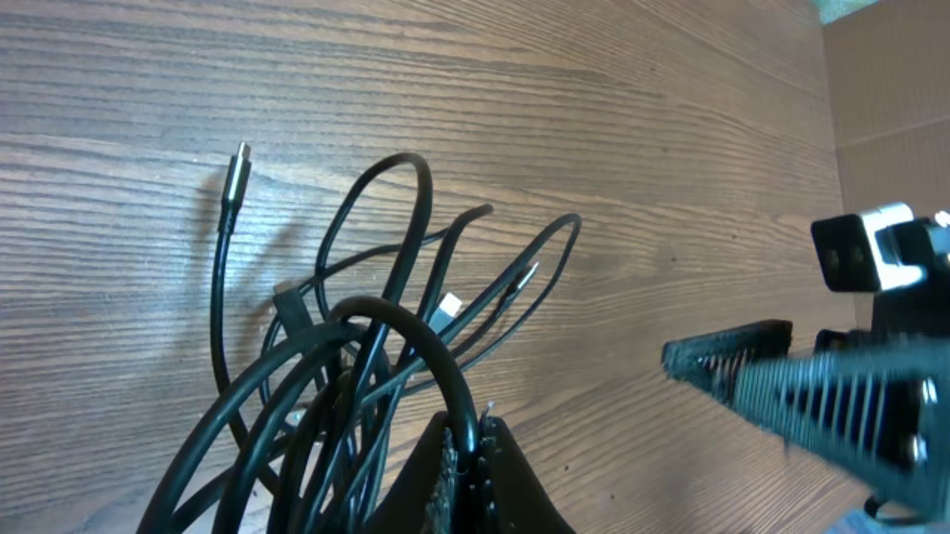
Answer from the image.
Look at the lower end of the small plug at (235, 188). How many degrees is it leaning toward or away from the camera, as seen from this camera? toward by 15°
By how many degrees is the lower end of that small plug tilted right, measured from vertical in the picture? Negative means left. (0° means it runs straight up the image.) -13
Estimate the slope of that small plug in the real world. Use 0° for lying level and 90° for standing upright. 0°
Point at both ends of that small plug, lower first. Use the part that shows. (224, 233) and (245, 143)
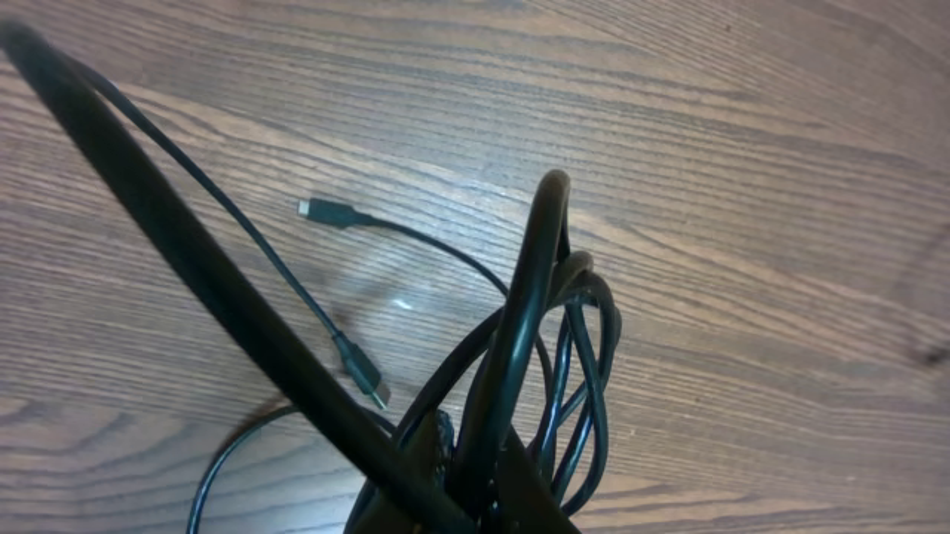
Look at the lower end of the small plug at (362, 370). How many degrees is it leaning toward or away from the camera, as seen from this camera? away by 12°
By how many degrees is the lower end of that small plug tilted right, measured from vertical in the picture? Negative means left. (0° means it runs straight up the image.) 36
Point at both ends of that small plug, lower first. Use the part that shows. (388, 406) and (336, 334)
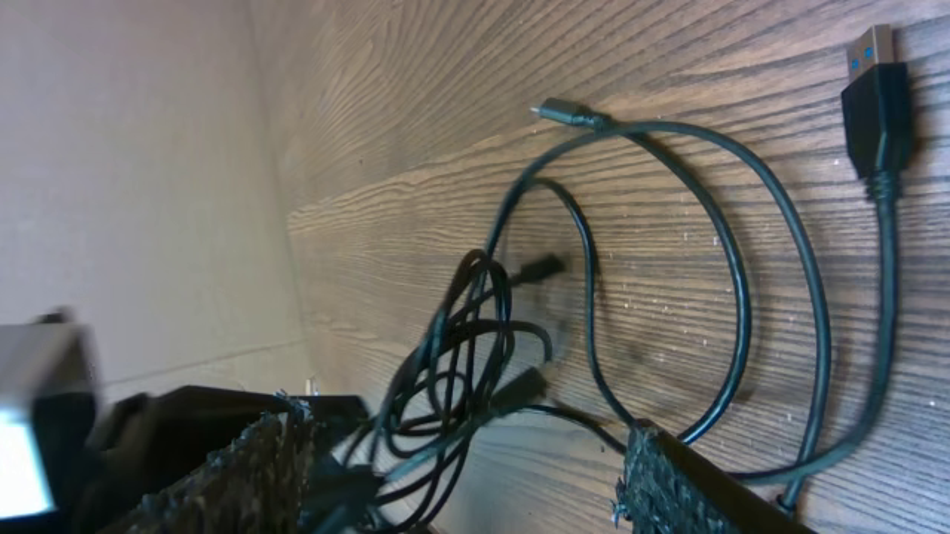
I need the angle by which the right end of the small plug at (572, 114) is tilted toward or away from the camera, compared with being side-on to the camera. toward by 41°
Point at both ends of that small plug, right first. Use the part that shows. (611, 123) and (533, 104)
